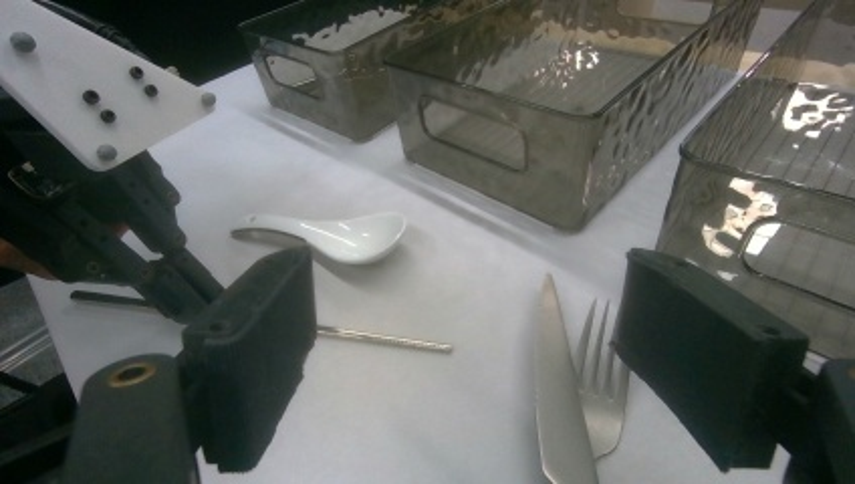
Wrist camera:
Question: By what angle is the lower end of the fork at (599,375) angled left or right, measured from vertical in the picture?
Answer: right by 8 degrees

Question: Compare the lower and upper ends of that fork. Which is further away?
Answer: upper

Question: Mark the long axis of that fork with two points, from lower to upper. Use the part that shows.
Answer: (611,457) and (589,301)

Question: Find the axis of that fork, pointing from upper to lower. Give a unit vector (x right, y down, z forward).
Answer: [-0.14, 0.71, -0.69]

